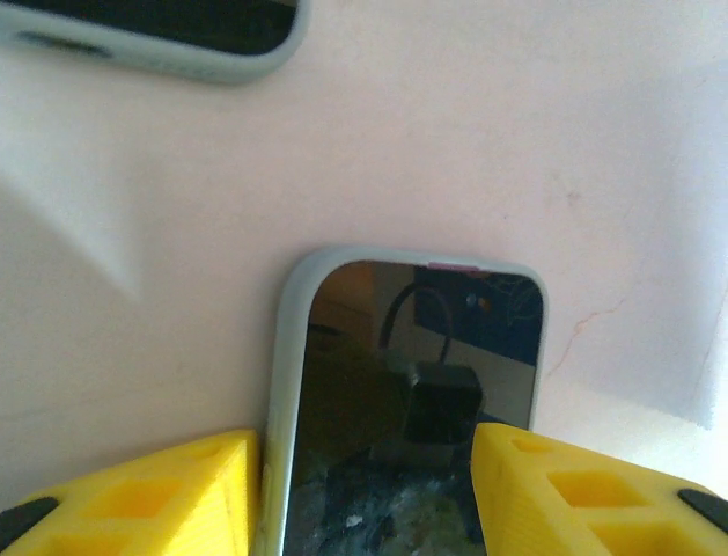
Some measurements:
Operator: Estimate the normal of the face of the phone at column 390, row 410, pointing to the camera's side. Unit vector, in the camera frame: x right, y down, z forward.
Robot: x=0.50, y=0.12, z=-0.85
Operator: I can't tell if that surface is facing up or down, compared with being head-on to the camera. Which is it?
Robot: down
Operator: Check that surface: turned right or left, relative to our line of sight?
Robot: right
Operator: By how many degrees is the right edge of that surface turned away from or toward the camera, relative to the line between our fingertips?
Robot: 30° away from the camera
